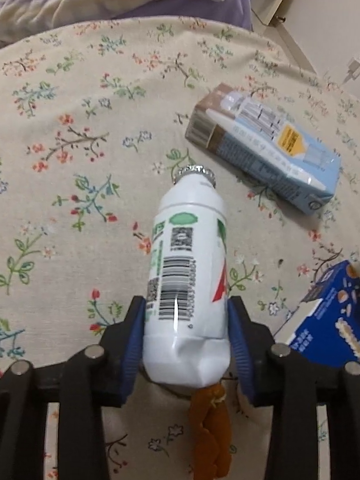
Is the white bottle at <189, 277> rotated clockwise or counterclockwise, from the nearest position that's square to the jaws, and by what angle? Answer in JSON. {"direction": "clockwise", "degrees": 1}
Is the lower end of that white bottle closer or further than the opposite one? closer
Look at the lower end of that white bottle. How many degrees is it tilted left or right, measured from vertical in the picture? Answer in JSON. {"direction": "left", "degrees": 1}
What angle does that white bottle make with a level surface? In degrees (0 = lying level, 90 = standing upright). 3°
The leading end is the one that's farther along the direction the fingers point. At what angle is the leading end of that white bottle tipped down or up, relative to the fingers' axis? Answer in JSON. {"direction": "up", "degrees": 50}
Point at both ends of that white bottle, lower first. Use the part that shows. <188, 387> and <190, 165>
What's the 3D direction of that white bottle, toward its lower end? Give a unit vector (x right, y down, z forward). (-0.03, 0.91, -0.42)
